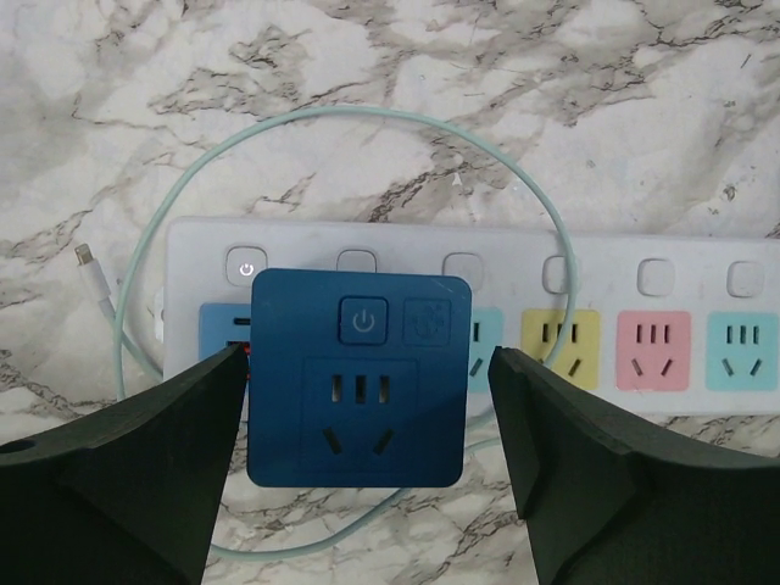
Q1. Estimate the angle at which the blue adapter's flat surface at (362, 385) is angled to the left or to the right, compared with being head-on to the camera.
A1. right by 3°

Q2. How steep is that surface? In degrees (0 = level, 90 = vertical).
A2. 1°

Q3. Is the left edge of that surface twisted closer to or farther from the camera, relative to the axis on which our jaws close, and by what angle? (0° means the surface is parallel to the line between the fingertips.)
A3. closer by 7°

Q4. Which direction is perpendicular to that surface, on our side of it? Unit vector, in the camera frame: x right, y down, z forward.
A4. (0.11, 0.04, -0.99)

